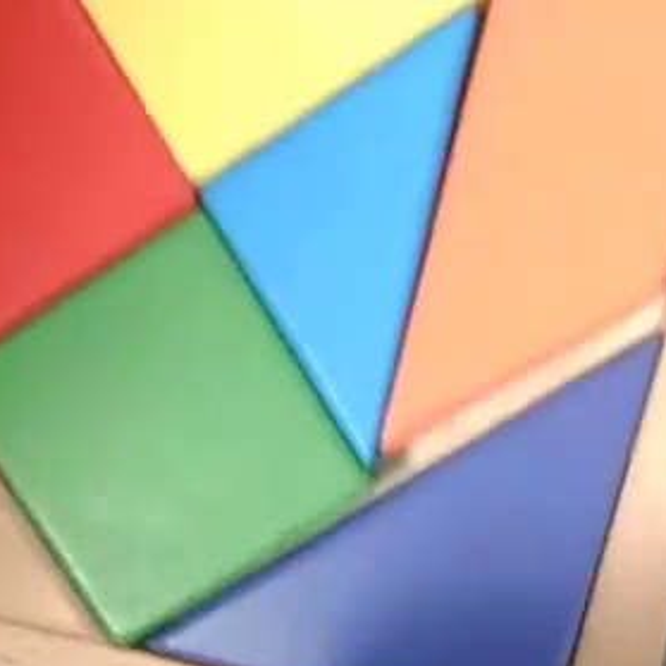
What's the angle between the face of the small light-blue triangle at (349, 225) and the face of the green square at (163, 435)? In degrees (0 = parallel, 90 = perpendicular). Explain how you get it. Normal (right, down, forward): (-0.20, -0.06, -0.98)
Other normal: (-0.18, -0.06, -0.98)
Result: 1 degree
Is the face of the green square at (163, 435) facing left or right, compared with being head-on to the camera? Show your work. Normal (right, down, forward): (-0.18, -0.06, -0.98)
Result: left
